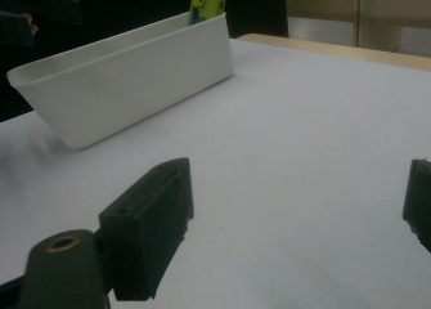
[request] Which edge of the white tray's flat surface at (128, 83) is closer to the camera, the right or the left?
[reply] left
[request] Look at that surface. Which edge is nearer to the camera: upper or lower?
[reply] upper
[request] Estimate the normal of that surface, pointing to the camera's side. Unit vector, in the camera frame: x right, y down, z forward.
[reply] [0.51, 0.43, -0.75]
